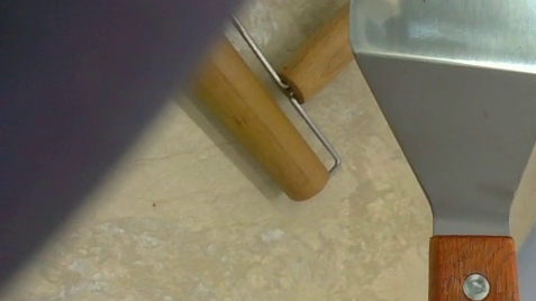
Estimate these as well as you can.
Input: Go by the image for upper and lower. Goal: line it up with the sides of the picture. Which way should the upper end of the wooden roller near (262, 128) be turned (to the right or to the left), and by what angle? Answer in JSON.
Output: {"turn": "right", "degrees": 39}
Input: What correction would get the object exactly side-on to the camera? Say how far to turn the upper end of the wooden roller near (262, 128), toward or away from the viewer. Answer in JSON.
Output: {"turn": "away", "degrees": 19}
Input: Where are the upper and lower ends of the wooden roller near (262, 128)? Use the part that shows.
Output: (199, 52) and (316, 193)
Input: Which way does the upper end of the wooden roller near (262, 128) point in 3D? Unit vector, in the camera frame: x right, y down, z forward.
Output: (-0.58, -0.73, -0.36)
